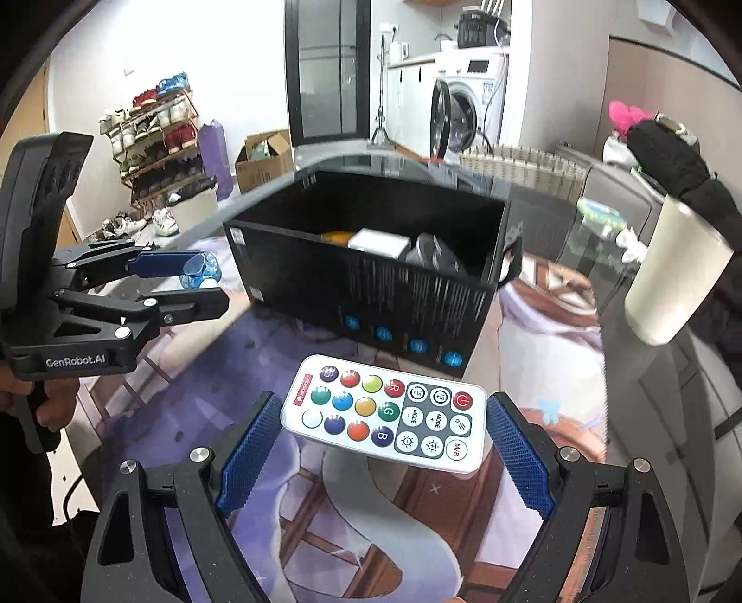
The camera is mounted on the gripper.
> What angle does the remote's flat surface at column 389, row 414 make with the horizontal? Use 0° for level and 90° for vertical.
4°.
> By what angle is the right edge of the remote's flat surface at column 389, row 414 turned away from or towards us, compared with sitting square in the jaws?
0°.
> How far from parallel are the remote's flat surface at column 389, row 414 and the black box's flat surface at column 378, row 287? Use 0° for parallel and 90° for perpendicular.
86°.
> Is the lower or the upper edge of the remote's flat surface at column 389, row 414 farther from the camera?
The upper edge.
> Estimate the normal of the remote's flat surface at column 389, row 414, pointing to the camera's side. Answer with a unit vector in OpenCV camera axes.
[-0.04, -0.69, -0.72]
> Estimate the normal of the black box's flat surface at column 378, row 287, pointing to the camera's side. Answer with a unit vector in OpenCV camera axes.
[-0.44, 0.61, -0.66]
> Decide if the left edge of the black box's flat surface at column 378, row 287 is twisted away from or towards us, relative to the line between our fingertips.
Away from us.
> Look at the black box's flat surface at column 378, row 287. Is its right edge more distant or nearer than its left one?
Nearer.
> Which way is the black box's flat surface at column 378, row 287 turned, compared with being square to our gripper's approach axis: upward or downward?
Downward.
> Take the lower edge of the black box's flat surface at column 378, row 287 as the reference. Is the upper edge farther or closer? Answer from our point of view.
Closer.
